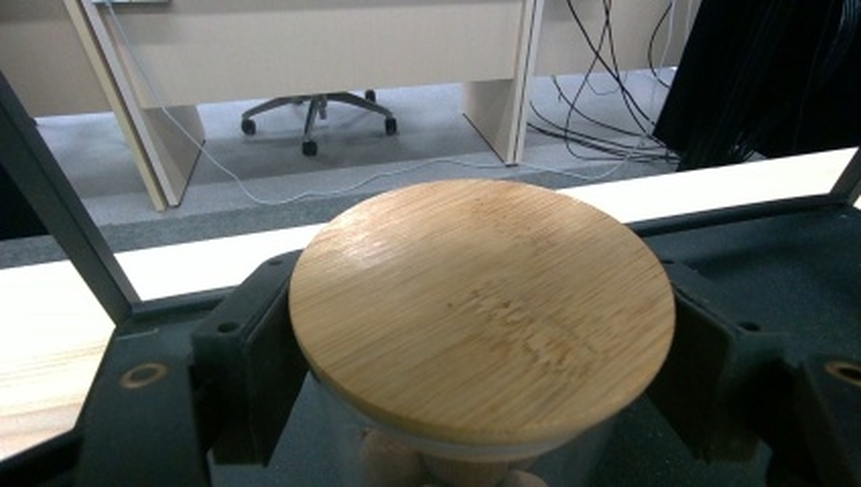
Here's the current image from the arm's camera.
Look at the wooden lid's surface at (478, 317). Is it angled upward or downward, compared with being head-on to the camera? up
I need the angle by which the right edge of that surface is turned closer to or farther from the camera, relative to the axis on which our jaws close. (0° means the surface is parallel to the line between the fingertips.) closer by 2°
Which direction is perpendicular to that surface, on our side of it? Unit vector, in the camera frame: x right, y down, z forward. x=-0.03, y=-0.80, z=-0.60
